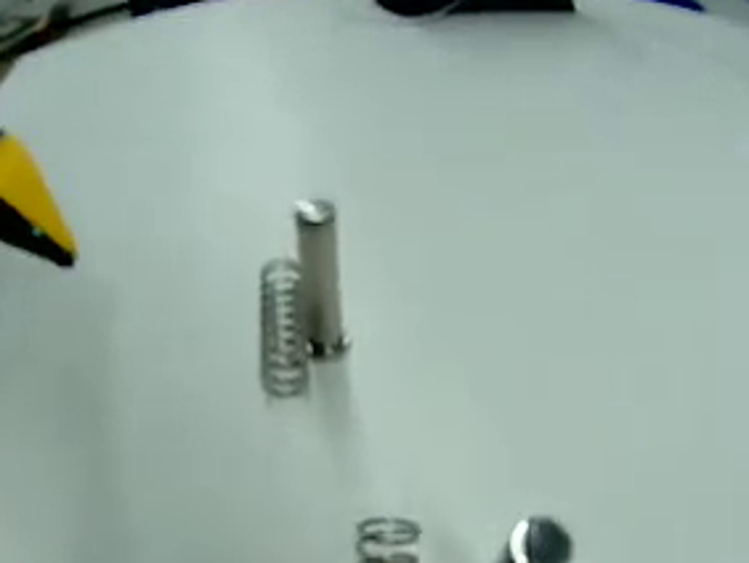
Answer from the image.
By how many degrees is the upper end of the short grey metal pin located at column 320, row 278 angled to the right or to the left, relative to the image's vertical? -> 3 degrees left
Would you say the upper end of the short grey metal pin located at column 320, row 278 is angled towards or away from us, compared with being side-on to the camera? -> Towards
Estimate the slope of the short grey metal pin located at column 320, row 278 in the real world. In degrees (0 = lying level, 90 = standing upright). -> 88 degrees
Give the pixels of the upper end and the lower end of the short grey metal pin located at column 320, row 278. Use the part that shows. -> column 316, row 199 and column 324, row 357
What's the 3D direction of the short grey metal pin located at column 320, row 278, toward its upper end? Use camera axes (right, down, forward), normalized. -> x=0.03, y=-0.73, z=-0.69
